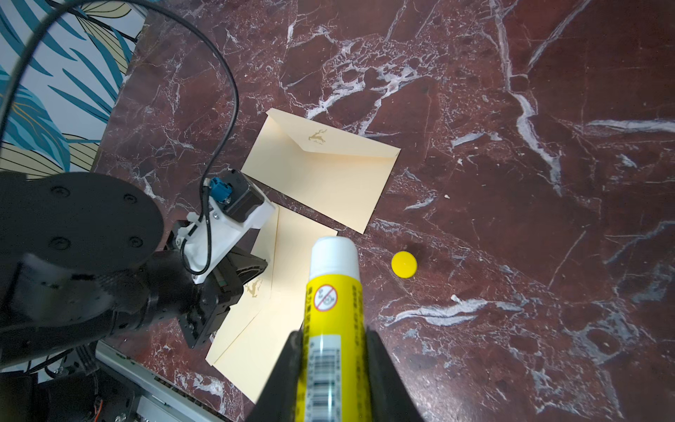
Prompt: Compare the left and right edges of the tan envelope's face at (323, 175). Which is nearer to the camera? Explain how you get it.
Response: Normal (right, down, forward): x=-0.32, y=-0.22, z=-0.92
Result: the right edge

